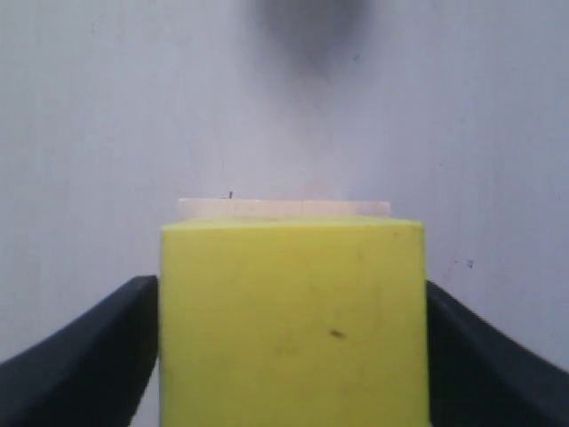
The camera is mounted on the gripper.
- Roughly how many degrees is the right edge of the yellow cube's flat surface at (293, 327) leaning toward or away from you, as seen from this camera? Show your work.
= Normal (right, down, forward): x=0.06, y=0.02, z=-1.00
Result: Away by 5 degrees
